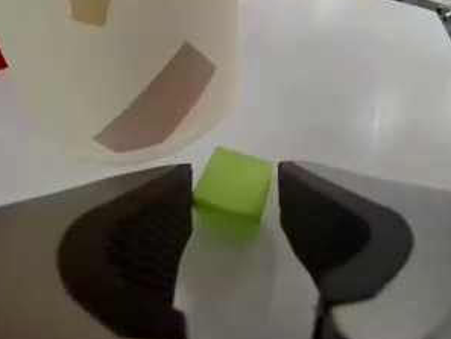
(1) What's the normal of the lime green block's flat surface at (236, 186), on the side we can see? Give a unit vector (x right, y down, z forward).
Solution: [0.05, -0.48, -0.88]
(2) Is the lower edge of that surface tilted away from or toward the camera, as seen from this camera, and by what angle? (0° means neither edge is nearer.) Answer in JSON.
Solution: {"direction": "toward", "degrees": 25}
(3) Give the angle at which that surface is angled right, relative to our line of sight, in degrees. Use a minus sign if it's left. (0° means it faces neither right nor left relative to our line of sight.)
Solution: 5
